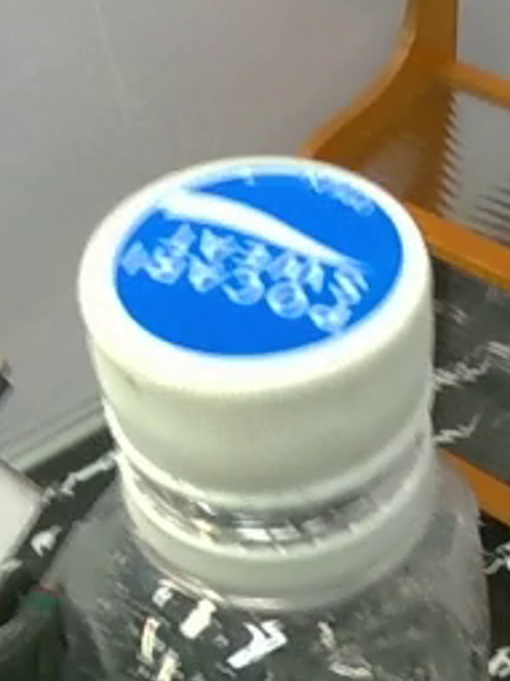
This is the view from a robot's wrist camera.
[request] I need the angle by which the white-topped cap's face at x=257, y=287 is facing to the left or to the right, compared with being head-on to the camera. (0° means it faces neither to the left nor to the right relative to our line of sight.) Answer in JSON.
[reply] {"direction": "left", "degrees": 9}
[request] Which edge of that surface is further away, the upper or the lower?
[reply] The upper edge.
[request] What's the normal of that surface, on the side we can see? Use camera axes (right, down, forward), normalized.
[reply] [-0.11, -0.67, -0.73]
